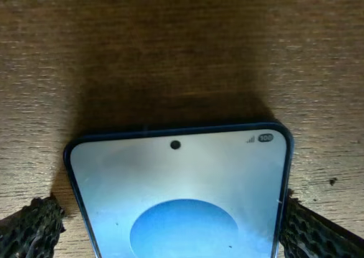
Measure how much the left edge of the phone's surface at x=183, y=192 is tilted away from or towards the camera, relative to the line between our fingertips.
0°.

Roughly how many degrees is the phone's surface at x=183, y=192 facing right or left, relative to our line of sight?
Right by 2°.

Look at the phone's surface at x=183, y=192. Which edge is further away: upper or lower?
The lower edge.

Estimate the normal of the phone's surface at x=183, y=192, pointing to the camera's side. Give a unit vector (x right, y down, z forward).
[0.03, 0.41, -0.91]

